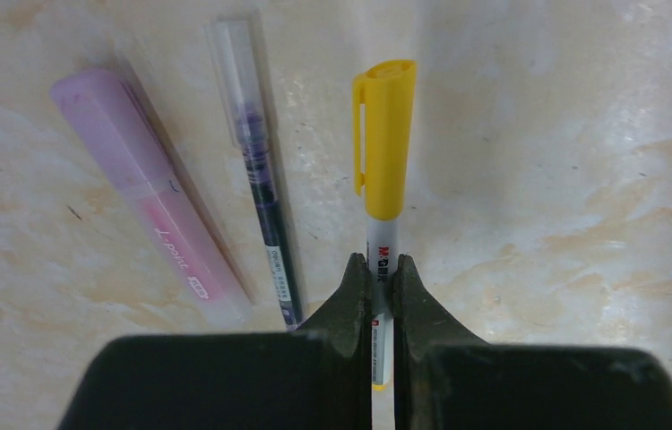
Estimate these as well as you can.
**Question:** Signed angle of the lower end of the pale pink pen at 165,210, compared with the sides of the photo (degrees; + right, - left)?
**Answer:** 33

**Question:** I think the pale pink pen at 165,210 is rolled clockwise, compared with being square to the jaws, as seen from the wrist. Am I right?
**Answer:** No

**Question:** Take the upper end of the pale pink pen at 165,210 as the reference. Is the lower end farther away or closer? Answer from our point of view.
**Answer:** Farther away

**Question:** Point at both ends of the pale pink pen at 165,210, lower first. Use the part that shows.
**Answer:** 239,325 and 78,73

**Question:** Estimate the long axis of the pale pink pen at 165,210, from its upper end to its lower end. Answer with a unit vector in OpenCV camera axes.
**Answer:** (0.33, 0.84, 0.43)

